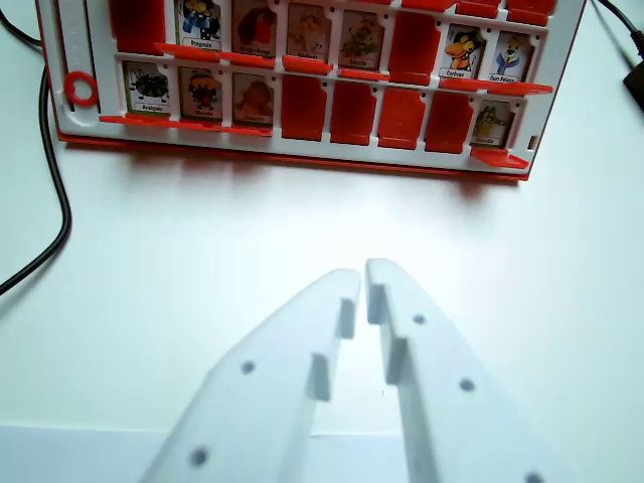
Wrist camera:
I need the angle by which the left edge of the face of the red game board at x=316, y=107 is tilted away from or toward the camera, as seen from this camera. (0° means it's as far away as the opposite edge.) Toward the camera by 2 degrees
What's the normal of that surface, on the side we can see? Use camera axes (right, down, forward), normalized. [0.05, 0.45, -0.89]
